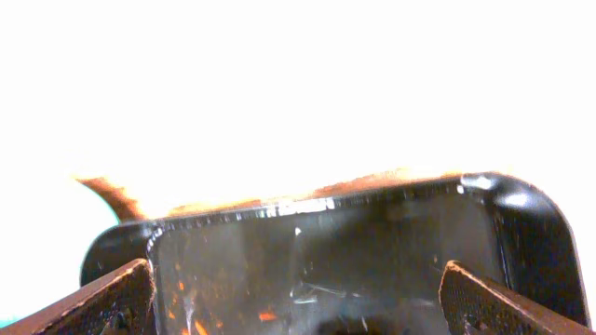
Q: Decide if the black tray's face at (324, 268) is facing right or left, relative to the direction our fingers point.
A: Left
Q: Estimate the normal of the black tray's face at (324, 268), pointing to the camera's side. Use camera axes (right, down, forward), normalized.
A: (-0.17, 0.01, -0.99)
